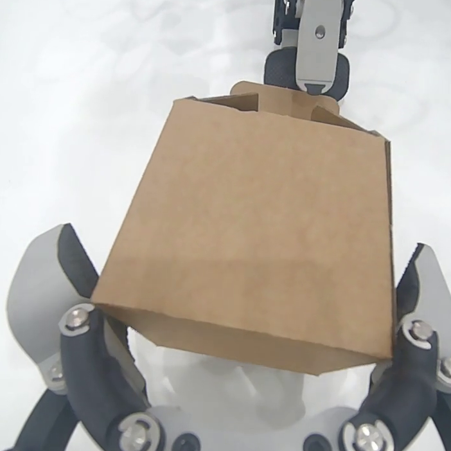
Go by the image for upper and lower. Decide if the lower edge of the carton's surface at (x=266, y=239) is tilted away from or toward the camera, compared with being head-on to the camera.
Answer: Toward the camera
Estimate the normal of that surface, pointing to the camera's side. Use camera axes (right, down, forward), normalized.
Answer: [-0.04, -0.40, -0.91]
